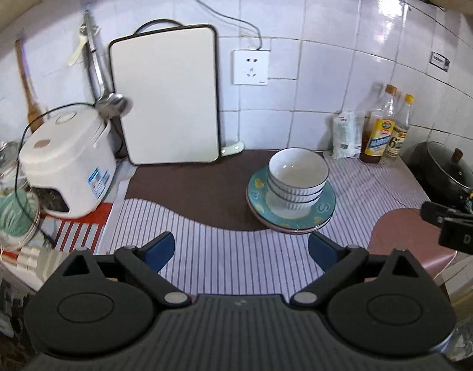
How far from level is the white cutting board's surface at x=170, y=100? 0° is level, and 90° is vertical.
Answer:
81 degrees
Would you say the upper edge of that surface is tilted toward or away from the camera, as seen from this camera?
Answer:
Toward the camera
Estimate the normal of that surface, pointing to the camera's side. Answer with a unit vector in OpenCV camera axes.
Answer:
(0.04, 0.60, -0.80)
